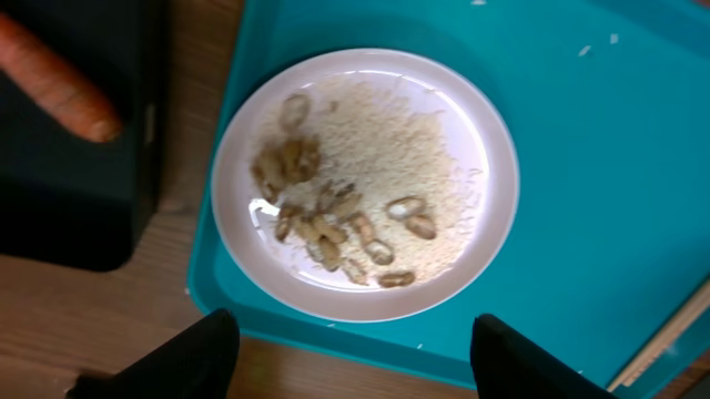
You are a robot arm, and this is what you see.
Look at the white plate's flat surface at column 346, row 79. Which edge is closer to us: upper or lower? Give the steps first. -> Normal (right, down, forward): (0.04, 0.45, -0.89)
Result: upper
